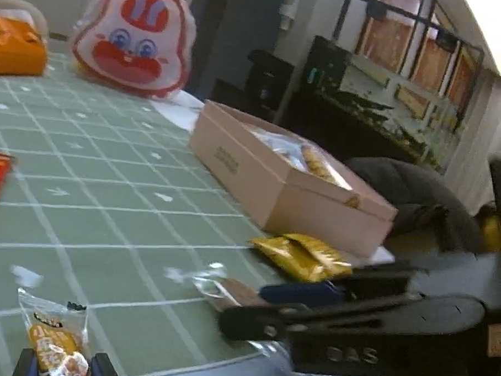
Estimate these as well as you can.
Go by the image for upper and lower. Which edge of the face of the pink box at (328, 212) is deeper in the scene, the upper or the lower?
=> the lower edge
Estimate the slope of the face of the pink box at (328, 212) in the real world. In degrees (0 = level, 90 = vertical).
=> 86 degrees
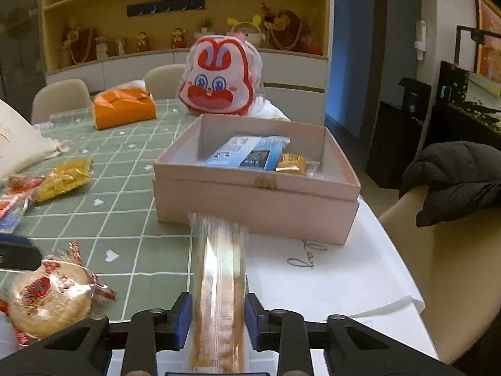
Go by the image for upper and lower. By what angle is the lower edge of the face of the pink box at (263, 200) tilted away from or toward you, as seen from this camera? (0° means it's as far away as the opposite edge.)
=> away from me by 27 degrees
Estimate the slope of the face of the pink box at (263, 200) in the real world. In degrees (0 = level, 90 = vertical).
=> 86 degrees
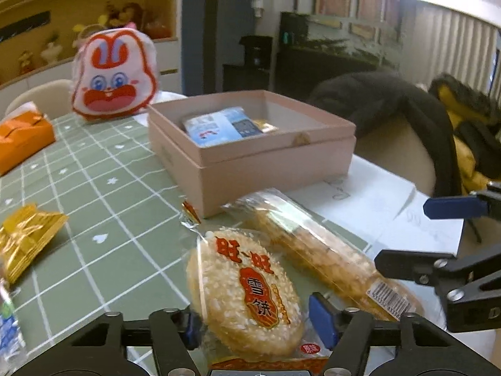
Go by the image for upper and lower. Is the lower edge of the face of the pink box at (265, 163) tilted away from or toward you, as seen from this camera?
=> away from me
